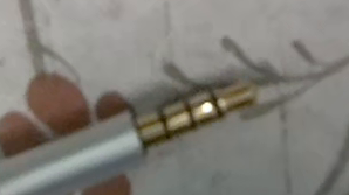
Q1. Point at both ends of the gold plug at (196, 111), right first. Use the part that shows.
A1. (255, 88) and (138, 135)

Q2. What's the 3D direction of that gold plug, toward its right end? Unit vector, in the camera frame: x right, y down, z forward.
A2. (0.91, -0.35, -0.21)

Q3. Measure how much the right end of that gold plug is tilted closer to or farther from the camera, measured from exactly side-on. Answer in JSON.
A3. {"direction": "closer", "degrees": 11}

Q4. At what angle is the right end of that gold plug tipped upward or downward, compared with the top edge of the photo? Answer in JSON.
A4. {"direction": "up", "degrees": 22}

